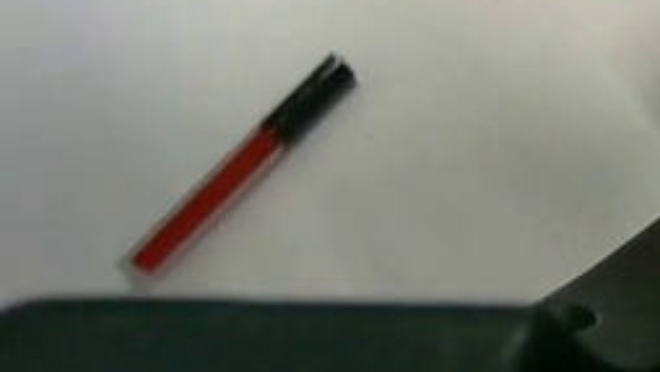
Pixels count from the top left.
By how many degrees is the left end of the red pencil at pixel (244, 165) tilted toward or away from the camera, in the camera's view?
1° toward
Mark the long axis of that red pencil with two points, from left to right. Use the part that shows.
(130, 275) and (346, 66)
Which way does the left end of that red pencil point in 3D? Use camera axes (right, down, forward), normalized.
x=-0.67, y=0.74, z=-0.05
